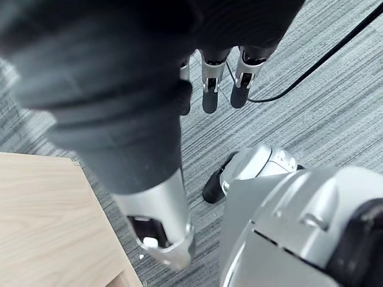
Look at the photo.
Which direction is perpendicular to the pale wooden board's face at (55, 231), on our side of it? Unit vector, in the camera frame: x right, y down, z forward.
x=0.82, y=-0.58, z=-0.03

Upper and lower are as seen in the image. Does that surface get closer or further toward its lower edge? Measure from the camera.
Closer.

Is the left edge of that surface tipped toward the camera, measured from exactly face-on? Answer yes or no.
Yes.

